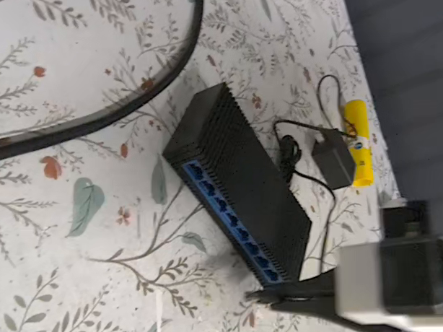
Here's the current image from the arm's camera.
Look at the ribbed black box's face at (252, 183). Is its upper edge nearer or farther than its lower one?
farther
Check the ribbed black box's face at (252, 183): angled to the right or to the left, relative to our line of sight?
right
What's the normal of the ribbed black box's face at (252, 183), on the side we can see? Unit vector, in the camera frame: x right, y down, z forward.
x=0.79, y=-0.23, z=-0.57
